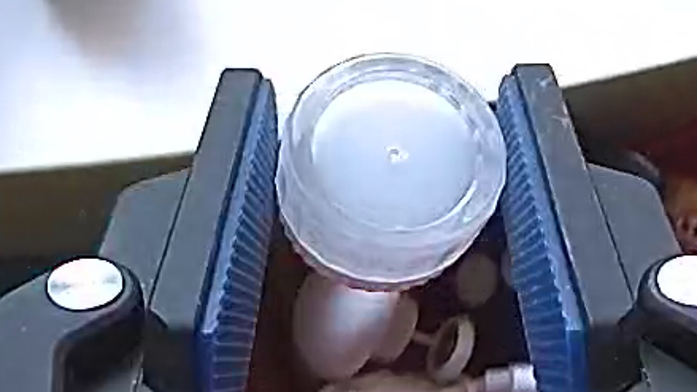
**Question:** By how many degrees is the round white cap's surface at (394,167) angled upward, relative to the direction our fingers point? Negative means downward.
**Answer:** 40

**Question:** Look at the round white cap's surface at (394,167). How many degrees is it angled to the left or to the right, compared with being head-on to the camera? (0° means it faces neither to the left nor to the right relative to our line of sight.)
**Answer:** right by 5°

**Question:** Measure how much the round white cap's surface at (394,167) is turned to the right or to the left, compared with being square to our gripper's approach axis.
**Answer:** right by 5°

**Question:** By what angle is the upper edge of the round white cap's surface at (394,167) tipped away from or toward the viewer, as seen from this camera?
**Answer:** away by 6°

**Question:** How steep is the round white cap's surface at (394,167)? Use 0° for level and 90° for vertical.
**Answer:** 21°

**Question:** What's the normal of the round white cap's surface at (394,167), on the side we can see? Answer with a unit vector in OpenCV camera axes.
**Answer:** (0.05, -0.08, -1.00)

